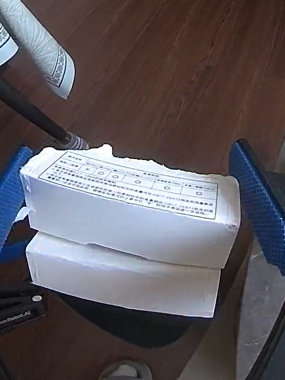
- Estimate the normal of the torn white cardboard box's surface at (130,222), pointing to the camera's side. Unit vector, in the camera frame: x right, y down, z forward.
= x=-0.26, y=0.58, z=-0.78
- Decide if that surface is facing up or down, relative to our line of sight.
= down
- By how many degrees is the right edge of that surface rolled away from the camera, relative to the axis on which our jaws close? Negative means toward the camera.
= -17
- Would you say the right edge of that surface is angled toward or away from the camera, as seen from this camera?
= toward
